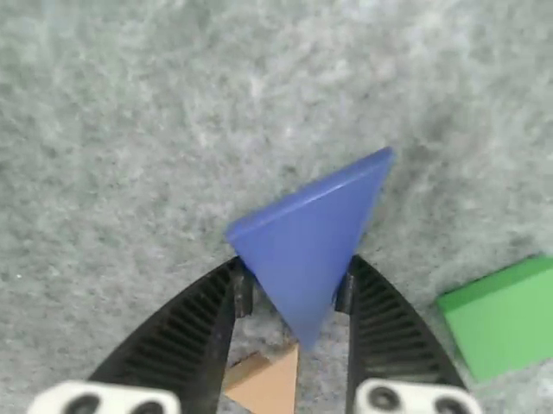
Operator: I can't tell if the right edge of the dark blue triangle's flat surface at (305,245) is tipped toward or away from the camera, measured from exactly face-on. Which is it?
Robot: Away
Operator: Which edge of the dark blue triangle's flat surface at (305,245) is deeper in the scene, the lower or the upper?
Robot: Lower
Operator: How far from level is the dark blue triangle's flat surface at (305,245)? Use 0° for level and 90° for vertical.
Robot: 7°
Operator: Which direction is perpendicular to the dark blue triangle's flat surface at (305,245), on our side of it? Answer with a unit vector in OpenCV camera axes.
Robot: (0.08, 0.48, -0.87)
